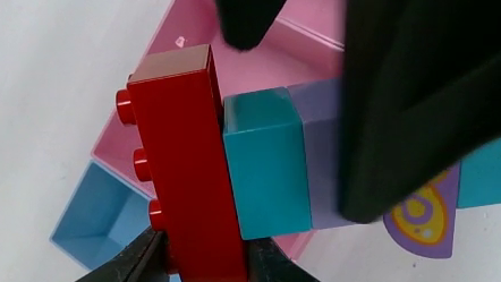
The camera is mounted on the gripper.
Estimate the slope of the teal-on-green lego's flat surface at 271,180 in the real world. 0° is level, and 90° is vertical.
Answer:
33 degrees
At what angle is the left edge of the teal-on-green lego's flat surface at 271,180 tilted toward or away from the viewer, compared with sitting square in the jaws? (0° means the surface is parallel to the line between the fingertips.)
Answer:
1 degree away
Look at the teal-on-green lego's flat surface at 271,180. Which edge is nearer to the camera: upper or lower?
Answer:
upper
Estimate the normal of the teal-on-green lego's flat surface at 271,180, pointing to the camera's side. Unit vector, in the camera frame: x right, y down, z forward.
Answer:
(0.04, 0.36, -0.93)
